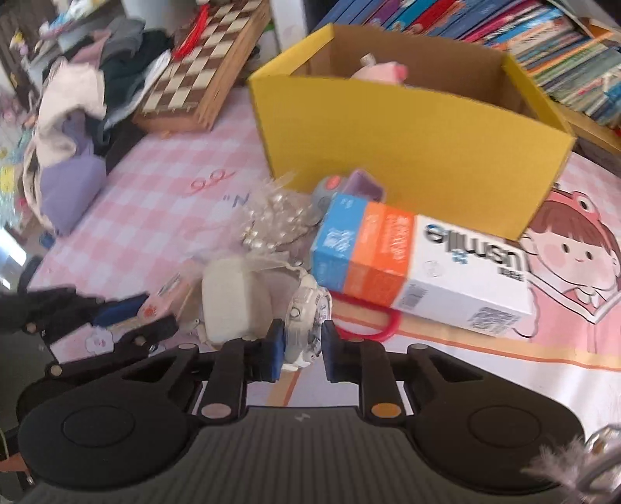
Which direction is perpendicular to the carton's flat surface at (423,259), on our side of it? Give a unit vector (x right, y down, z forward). x=0.03, y=-0.58, z=-0.82
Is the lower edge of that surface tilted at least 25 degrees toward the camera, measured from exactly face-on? yes
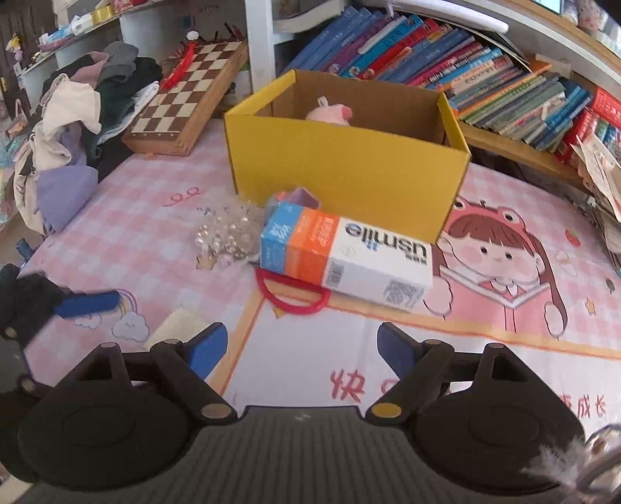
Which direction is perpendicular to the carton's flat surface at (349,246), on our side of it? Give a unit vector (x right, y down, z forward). x=0.14, y=-0.67, z=-0.73
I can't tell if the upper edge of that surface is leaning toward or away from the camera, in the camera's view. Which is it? away
